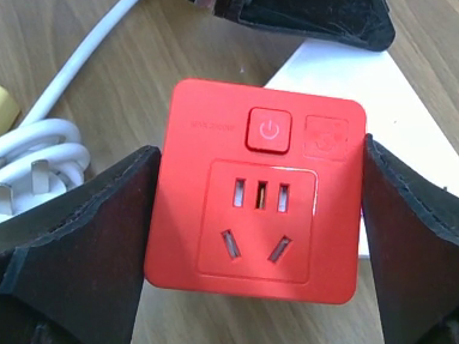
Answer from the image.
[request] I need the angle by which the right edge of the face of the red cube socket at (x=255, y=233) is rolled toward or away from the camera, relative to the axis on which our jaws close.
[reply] 7 degrees away
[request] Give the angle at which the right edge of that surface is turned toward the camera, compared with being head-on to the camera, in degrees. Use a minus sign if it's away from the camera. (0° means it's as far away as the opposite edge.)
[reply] -4
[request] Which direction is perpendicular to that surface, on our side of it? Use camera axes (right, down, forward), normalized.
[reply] (0.02, -0.08, -1.00)
